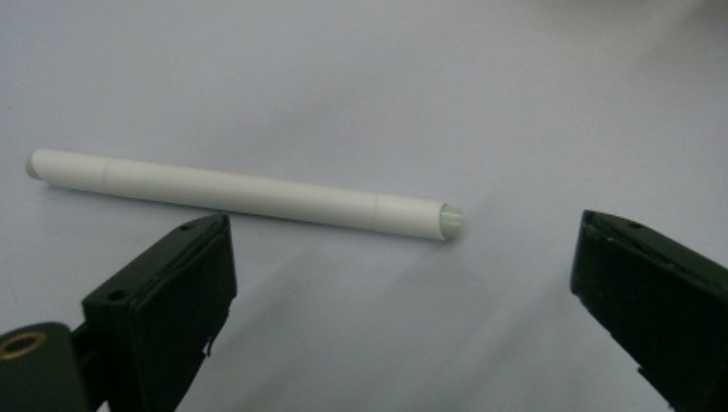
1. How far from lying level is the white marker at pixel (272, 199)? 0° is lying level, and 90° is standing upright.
0°
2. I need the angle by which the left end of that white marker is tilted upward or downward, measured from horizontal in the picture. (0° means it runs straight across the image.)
upward by 8°
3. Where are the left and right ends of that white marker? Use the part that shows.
(26, 162) and (461, 226)
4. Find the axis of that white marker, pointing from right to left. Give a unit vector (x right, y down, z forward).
(-0.99, -0.14, 0.05)
